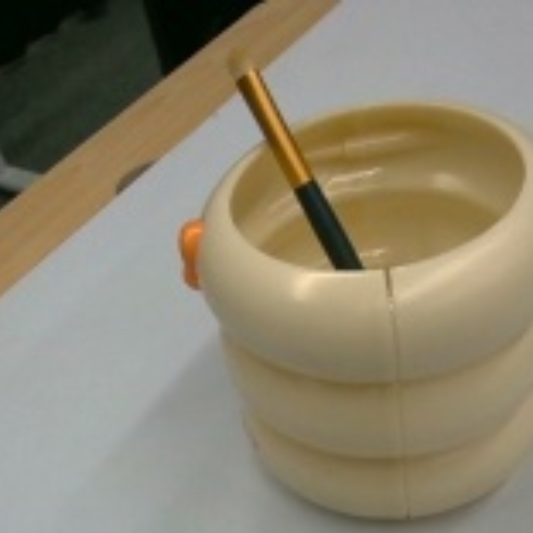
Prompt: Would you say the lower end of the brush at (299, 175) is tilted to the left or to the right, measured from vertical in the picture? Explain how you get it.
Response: Ends: lower (352, 272); upper (244, 72)
Result: right

